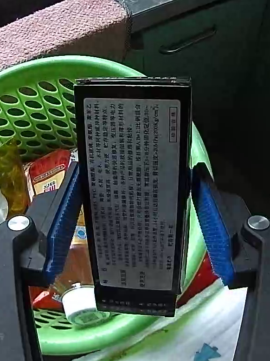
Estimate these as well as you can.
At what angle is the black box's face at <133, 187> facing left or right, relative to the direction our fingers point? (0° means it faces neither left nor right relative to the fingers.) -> Left by 10°.
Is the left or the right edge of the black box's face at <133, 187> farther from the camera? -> Left.
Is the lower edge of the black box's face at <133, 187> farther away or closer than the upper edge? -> Farther away.
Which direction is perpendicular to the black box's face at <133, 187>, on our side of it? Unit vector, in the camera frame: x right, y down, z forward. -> (-0.15, 0.15, -0.98)
